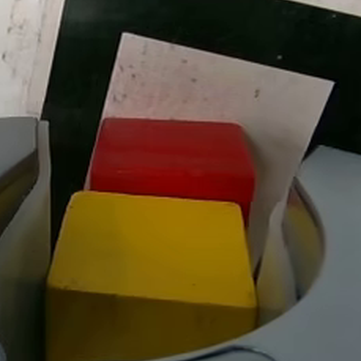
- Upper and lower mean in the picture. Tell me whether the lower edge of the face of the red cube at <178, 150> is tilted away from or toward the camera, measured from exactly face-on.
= Toward.
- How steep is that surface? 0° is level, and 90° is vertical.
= 89 deg.
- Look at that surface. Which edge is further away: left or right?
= Right.
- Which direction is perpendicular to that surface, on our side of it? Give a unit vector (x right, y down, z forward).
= x=0.09, y=-0.91, z=-0.41
